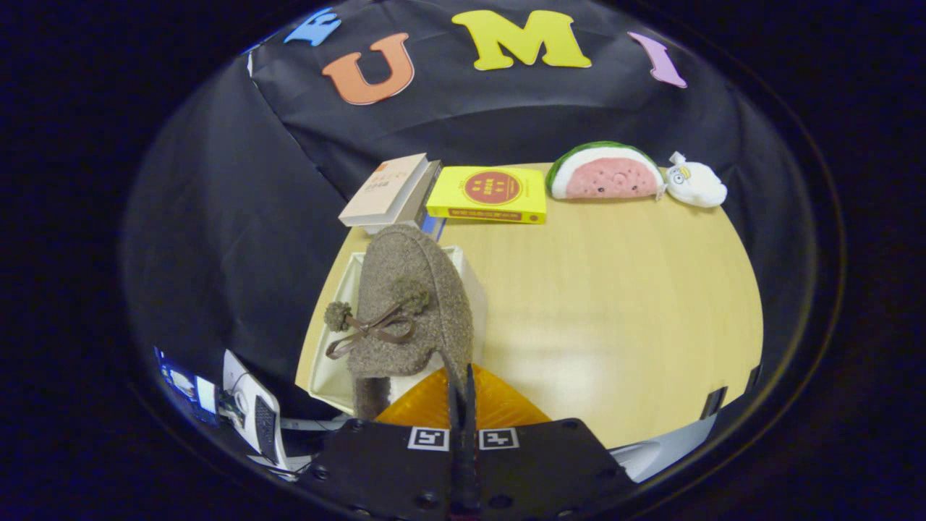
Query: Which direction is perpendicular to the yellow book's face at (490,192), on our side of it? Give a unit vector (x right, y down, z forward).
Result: x=-0.13, y=-0.49, z=-0.86
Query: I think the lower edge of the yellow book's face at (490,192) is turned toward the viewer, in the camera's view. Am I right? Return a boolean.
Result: True
